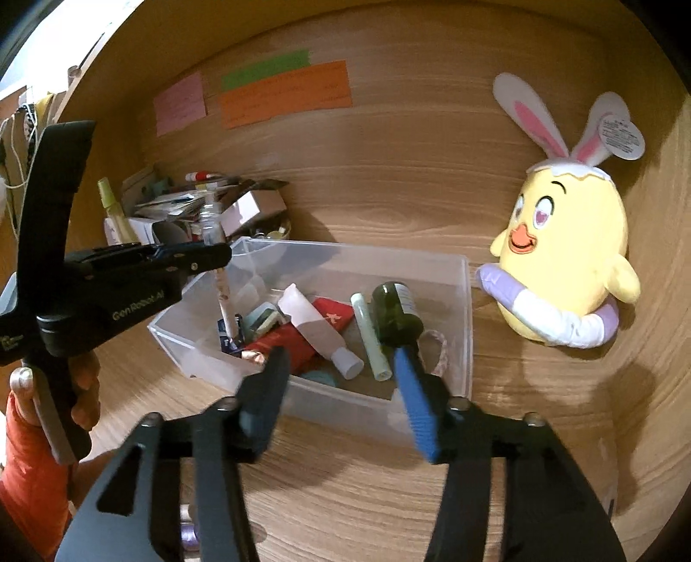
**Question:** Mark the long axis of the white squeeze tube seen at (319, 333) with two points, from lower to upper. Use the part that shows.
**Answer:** (357, 375) and (283, 291)

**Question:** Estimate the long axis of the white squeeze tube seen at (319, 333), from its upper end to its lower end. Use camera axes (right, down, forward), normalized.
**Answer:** [0.56, 0.43, -0.71]

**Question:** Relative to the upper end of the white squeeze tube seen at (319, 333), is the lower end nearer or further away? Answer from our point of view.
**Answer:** Nearer

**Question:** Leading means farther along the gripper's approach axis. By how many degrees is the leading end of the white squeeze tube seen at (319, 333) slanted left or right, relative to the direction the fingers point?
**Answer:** 34° left

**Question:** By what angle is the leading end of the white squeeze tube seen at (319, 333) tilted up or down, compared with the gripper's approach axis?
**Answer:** 17° up

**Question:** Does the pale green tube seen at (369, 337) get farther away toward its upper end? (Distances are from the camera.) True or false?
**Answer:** True

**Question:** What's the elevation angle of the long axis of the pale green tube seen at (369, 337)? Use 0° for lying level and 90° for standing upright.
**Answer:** 4°

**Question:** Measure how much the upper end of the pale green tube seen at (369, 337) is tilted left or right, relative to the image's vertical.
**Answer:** 19° left

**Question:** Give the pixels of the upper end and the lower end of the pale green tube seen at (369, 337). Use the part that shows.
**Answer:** (354, 293) and (384, 380)

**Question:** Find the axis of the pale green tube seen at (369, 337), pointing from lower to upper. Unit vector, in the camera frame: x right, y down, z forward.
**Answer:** [-0.20, -0.62, 0.76]

